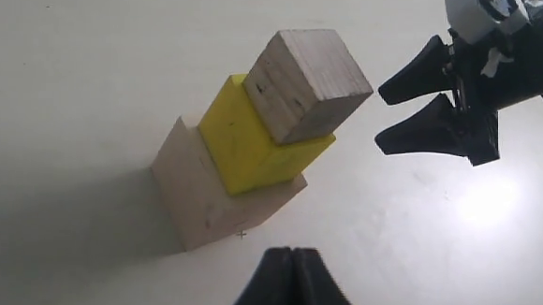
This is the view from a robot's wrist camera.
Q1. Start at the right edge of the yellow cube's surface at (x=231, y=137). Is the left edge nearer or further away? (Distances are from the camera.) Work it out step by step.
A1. Normal (right, down, forward): x=-0.76, y=0.13, z=-0.63
Result: further away

